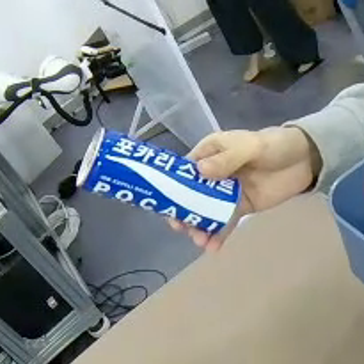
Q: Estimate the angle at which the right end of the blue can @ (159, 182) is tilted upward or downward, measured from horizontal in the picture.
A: 22° down
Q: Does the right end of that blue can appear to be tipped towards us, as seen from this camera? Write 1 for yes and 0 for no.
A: 0
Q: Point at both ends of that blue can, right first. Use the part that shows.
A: (234, 213) and (84, 154)
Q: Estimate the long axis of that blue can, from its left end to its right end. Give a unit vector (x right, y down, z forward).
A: x=0.89, y=0.39, z=0.24
